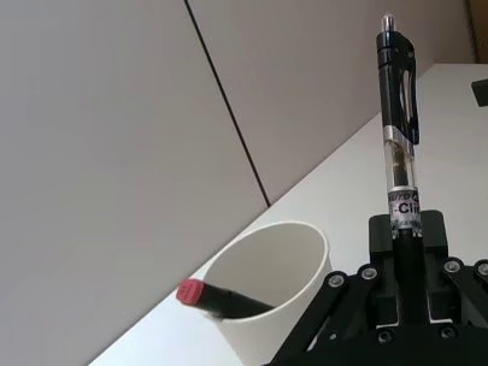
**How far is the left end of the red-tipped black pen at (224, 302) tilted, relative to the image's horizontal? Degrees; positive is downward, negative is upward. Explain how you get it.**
Ends: left (176, 290); right (270, 313)
Result: -14

